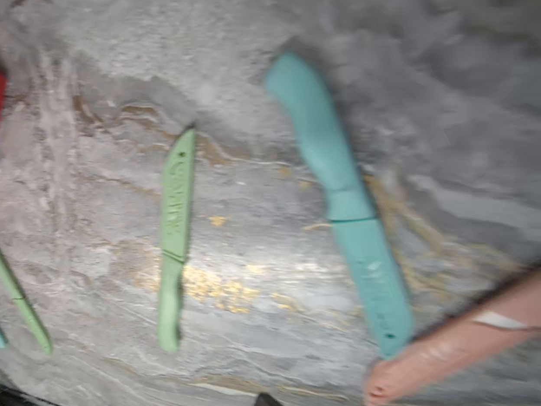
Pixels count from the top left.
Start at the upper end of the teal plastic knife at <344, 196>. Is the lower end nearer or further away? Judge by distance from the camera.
further away

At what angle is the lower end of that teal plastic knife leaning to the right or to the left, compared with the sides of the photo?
22° right

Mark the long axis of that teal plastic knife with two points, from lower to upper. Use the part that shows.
<407, 356> and <287, 51>

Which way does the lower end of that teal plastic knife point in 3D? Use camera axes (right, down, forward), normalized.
(0.39, 0.88, 0.27)

